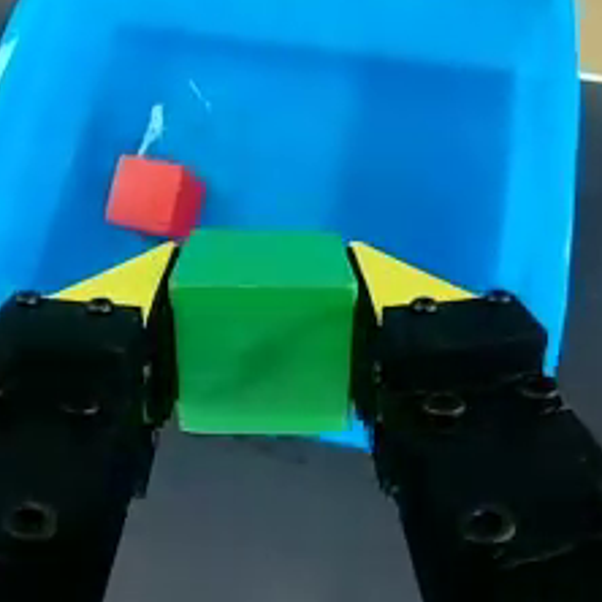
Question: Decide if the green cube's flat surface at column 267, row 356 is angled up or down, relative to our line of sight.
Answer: down

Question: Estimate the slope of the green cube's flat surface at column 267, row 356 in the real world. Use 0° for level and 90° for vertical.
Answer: 31°

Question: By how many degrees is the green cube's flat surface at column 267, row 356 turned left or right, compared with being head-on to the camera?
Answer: 0°

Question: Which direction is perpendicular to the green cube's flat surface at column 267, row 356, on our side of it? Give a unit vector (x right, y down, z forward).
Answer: [0.05, 0.42, -0.90]

